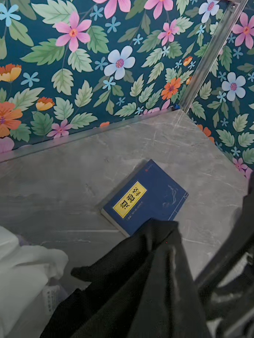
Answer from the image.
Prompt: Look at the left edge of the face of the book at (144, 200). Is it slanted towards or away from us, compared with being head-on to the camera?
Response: towards us

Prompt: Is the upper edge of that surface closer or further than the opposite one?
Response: further

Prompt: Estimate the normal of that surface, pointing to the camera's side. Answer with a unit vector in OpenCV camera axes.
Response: [0.31, -0.56, -0.77]

